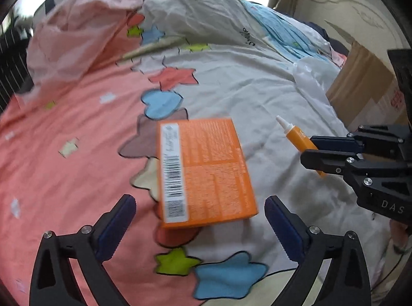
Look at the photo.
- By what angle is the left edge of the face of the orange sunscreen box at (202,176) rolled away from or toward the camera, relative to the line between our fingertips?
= toward by 2 deg
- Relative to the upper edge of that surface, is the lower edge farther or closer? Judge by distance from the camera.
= closer
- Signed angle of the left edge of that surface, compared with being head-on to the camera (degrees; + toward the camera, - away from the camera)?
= 4
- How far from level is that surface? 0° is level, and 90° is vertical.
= 1 deg
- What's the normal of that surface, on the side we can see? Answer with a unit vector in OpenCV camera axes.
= (0.08, -0.53, -0.84)
